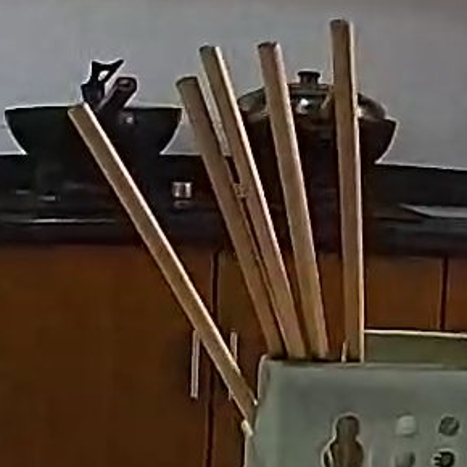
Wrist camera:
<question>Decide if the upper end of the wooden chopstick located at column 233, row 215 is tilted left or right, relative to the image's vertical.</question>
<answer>left</answer>
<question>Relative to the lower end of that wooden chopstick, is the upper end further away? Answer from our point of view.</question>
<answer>no</answer>
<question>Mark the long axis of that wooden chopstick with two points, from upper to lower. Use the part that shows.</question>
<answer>column 186, row 76 and column 277, row 356</answer>
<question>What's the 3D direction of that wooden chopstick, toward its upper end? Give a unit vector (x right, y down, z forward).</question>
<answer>[-0.28, -0.88, -0.40]</answer>
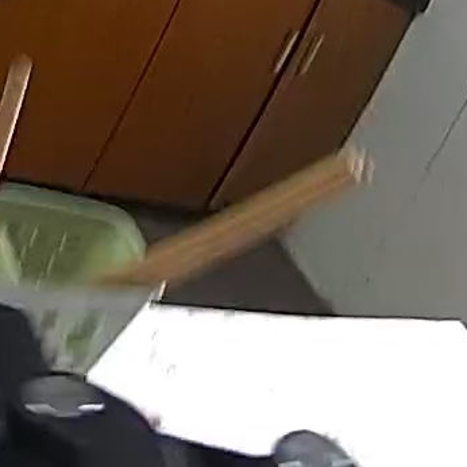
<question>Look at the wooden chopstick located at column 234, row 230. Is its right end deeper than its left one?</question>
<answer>no</answer>
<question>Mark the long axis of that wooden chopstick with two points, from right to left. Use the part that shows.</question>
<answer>column 367, row 157 and column 97, row 295</answer>
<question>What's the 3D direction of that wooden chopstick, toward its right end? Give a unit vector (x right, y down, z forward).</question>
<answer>[0.85, -0.40, -0.35]</answer>
